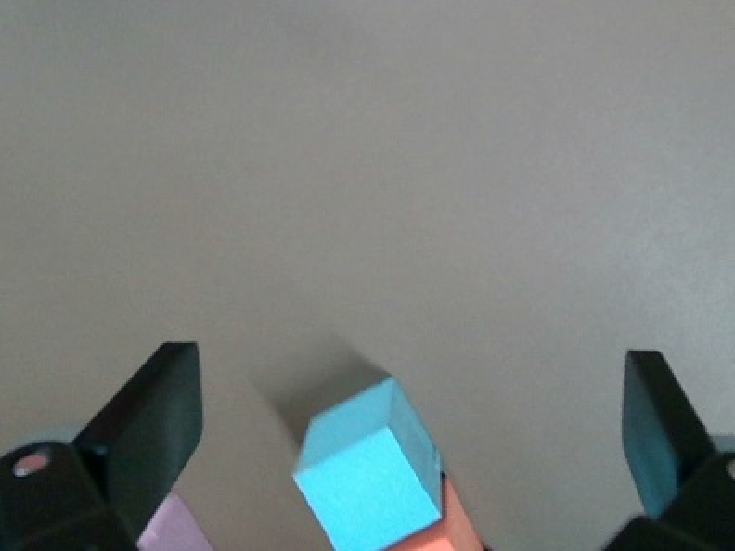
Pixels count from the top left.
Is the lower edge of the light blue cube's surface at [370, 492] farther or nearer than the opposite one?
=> farther
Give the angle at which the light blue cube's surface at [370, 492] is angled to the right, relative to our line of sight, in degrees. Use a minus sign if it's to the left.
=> -6
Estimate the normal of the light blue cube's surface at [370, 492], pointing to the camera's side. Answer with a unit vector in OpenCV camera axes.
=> x=-0.10, y=0.26, z=-0.96
